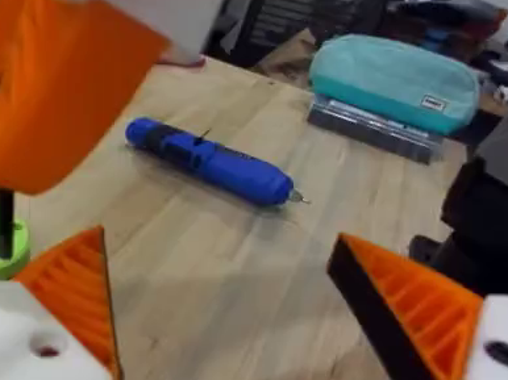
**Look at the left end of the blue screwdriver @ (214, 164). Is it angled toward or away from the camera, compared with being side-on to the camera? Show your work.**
Ends: left (127, 128); right (307, 202)
Axis, right to left (right, down, forward): (-0.90, -0.40, 0.18)
Result: away

